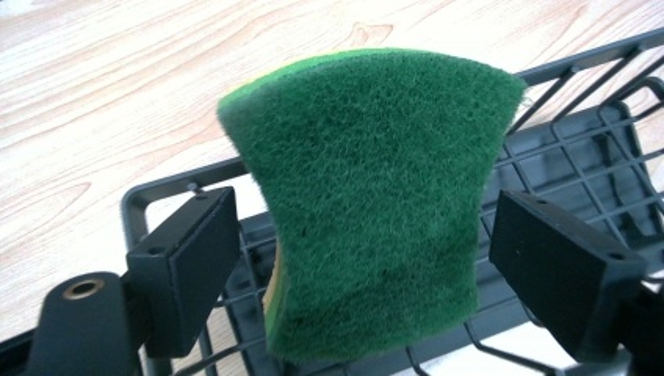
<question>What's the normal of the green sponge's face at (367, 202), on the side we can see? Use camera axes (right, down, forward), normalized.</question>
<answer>x=0.17, y=0.35, z=-0.92</answer>
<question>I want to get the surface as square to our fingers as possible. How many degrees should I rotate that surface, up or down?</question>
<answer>Turn it 4 degrees up.</answer>
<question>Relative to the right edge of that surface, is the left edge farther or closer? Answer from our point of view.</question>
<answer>Closer.</answer>
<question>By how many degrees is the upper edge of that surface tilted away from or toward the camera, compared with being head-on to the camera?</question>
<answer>24 degrees toward the camera.</answer>
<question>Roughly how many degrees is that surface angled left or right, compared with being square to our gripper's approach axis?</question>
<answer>10 degrees right.</answer>
